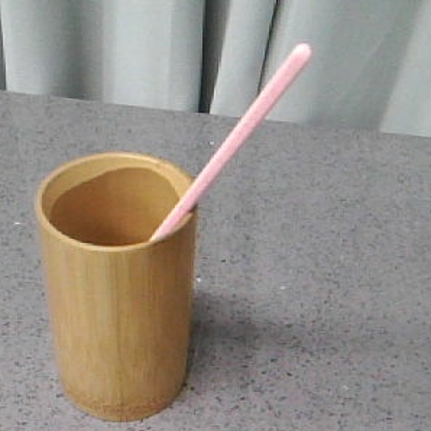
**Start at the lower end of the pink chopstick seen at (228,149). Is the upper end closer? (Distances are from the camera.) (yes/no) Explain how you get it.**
Ends: upper (309,45); lower (154,243)
Axis, lower to upper (right, down, forward): x=0.54, y=-0.64, z=-0.55
Result: Yes

